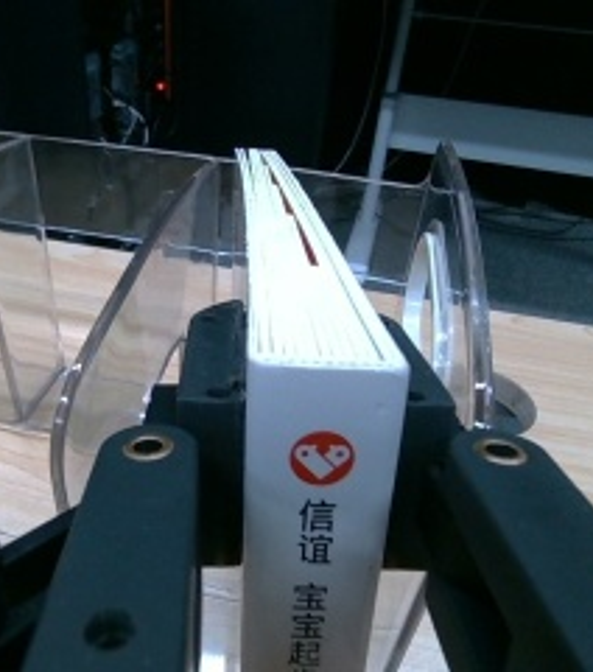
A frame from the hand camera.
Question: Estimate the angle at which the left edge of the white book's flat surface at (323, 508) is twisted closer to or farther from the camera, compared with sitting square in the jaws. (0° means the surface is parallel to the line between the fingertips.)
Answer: 0 degrees.

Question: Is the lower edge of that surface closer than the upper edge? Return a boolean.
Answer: False

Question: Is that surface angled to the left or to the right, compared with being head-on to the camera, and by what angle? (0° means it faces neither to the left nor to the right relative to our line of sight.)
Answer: 9 degrees to the right.

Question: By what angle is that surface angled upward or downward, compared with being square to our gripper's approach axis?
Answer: 3 degrees downward.

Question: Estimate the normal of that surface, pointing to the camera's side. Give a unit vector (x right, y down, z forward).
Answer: [0.09, 0.35, -0.93]

